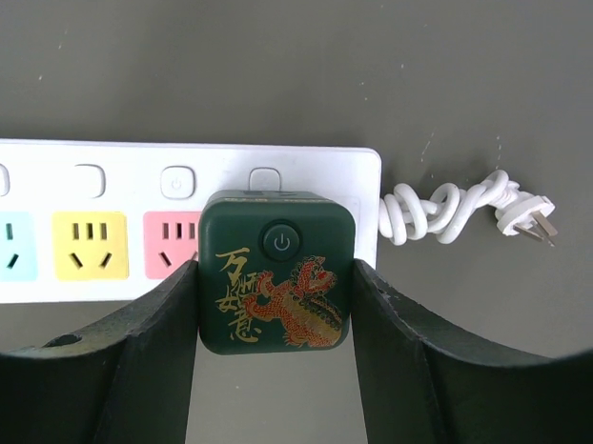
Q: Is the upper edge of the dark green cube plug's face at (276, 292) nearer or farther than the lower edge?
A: nearer
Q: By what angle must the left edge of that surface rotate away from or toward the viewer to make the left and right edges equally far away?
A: turn it away from the viewer by 7°
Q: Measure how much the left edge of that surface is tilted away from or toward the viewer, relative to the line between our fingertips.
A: toward by 7°
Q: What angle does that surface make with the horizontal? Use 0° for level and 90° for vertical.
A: 5°
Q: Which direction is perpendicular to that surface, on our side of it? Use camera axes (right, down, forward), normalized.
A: (0.16, 0.09, -0.98)
